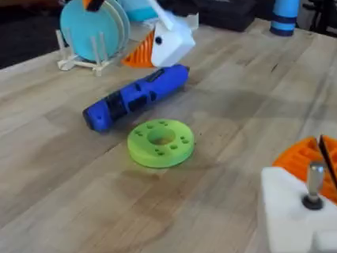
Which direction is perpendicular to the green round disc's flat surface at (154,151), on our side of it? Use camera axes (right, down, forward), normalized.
x=-0.05, y=-0.79, z=-0.61

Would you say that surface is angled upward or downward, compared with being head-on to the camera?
Upward.

